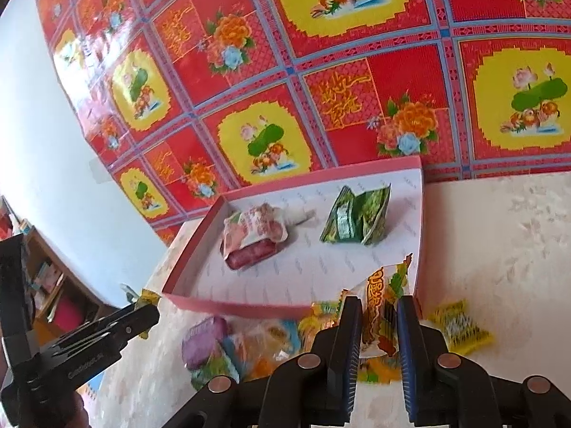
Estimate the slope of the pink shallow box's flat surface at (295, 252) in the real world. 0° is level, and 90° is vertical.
1 degree.
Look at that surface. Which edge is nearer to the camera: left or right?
The right edge.
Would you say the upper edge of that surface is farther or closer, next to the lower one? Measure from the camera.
Farther.
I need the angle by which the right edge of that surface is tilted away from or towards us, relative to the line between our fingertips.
15 degrees towards us.
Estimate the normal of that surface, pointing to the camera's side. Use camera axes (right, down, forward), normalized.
(-0.46, -0.70, -0.54)
